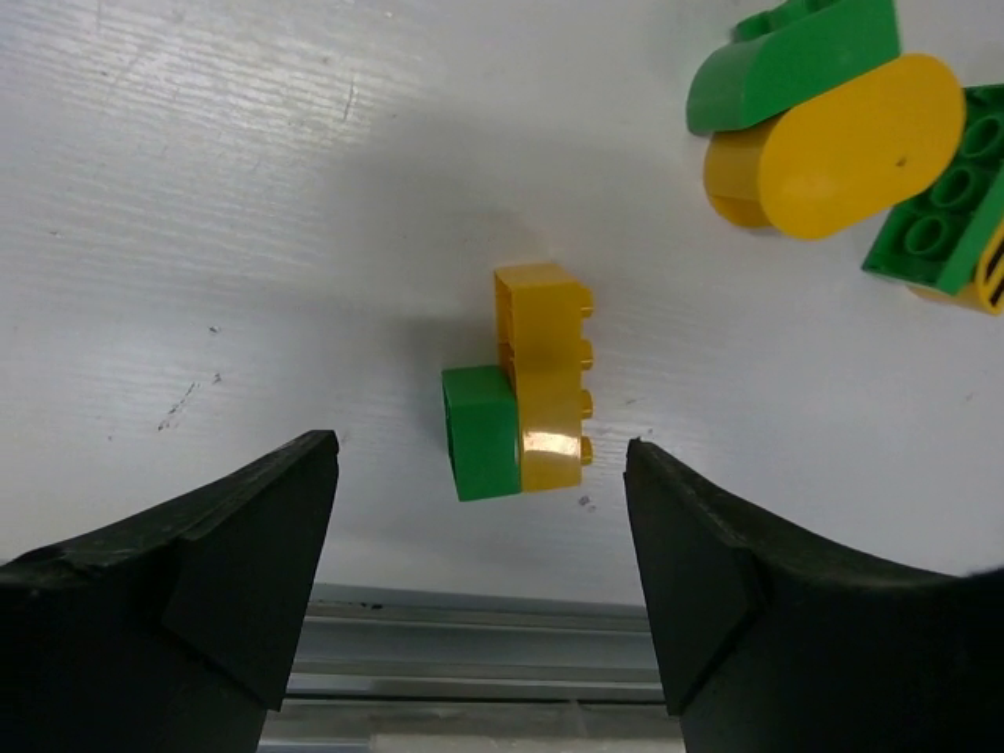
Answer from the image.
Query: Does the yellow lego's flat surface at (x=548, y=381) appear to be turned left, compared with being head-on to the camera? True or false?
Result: False.
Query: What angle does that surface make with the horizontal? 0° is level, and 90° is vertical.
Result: 2°.
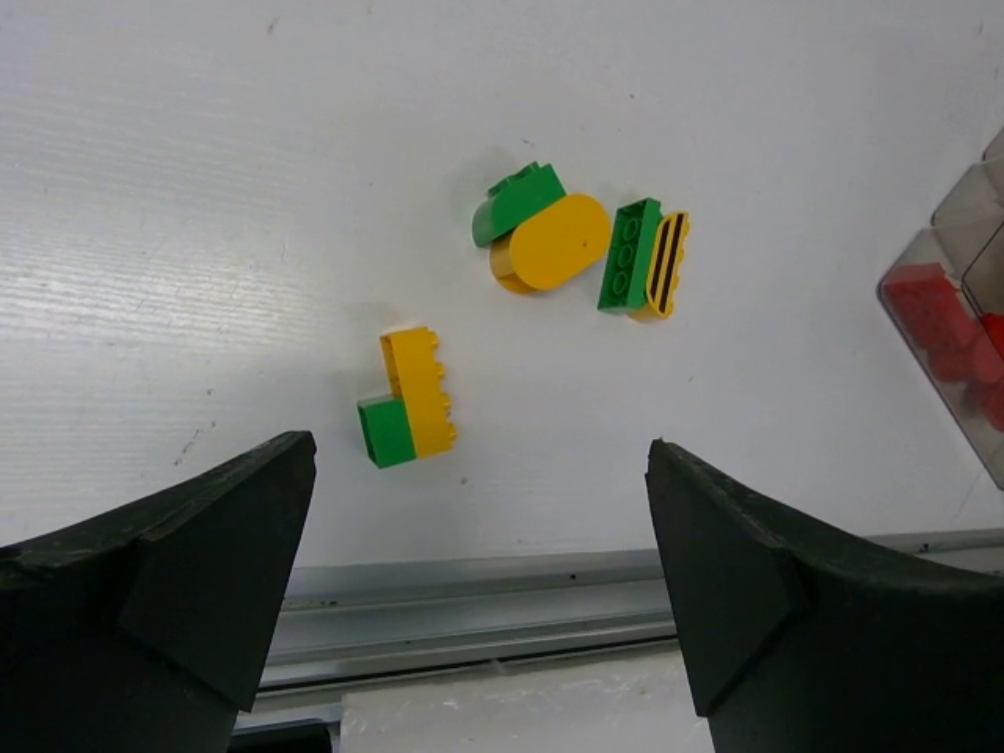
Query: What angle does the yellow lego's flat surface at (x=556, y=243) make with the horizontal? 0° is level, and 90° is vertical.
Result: 1°.
